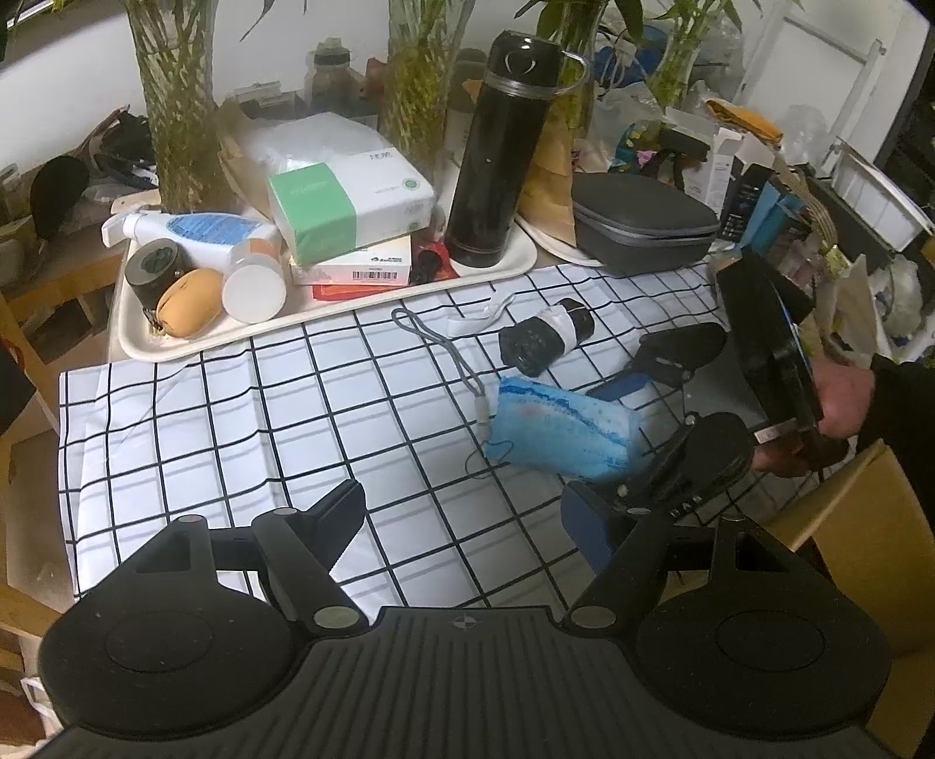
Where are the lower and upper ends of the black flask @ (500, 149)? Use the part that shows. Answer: (467, 265) and (534, 36)
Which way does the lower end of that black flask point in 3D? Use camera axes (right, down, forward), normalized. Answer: x=-0.21, y=0.60, z=0.77
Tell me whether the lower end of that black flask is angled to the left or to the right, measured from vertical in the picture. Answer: To the left.
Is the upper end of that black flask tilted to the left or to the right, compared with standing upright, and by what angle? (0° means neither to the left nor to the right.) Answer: 1 degree to the right.
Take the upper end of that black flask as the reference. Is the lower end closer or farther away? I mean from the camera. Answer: Farther away.
